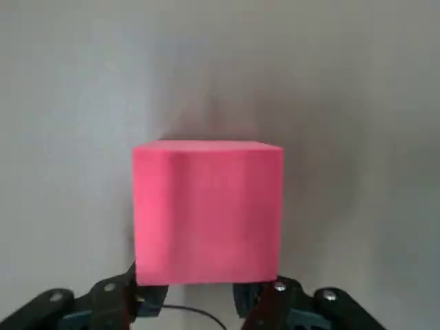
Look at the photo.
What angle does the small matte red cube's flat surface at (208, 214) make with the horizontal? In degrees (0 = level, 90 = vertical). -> 3°.
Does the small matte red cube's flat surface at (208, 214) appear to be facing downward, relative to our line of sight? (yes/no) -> Yes.
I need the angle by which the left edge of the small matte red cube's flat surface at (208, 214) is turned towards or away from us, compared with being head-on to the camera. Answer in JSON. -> {"direction": "none", "degrees": 0}
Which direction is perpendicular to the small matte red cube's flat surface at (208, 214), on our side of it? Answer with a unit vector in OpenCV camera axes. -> (0.04, 0.10, -0.99)
